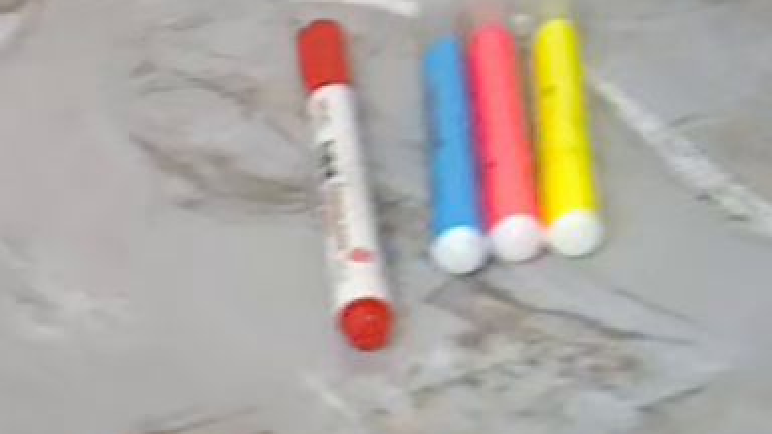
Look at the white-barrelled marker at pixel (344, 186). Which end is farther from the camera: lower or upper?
The upper end

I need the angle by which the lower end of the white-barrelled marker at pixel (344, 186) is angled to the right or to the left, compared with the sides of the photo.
9° to the right

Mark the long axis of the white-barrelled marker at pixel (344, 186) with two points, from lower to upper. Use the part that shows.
(370, 350) and (318, 21)

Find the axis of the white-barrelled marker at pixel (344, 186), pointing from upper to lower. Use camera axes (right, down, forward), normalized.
[0.13, 0.64, -0.75]

